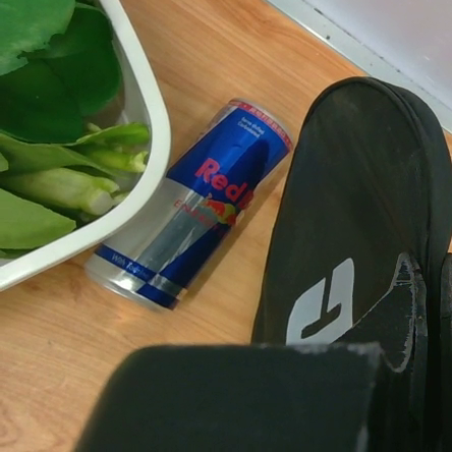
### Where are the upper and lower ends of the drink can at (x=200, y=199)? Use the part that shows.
(x=268, y=113) and (x=125, y=297)

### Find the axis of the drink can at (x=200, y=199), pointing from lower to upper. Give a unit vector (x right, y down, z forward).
(0.54, -0.82, 0.18)

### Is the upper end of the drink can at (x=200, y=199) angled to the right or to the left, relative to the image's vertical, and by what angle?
right by 38°

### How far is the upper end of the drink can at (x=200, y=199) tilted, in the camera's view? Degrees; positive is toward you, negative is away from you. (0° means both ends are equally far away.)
-12

